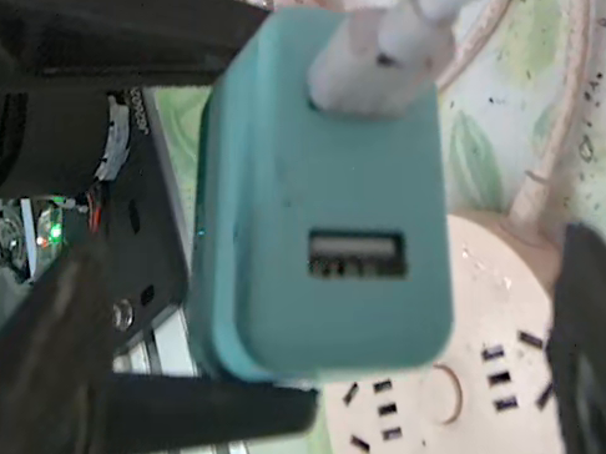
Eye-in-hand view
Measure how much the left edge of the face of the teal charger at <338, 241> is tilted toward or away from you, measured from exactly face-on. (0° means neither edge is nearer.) 15° toward
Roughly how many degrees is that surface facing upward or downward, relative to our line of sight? 6° up
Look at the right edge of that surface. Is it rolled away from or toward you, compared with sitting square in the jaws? away
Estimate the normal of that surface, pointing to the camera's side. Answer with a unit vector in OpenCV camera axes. x=0.23, y=-0.10, z=-0.97
